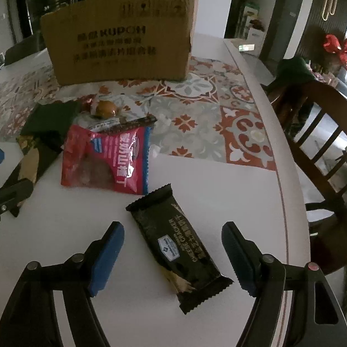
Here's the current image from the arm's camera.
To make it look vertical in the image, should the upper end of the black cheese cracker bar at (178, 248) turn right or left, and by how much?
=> Turn it right by 31°.
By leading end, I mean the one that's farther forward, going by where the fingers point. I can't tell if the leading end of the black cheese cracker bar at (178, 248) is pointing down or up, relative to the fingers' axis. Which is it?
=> Up.
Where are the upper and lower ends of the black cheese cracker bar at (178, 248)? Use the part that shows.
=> (147, 194) and (210, 300)
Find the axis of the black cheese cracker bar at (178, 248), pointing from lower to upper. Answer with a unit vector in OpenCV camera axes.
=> (-0.49, -0.75, 0.44)
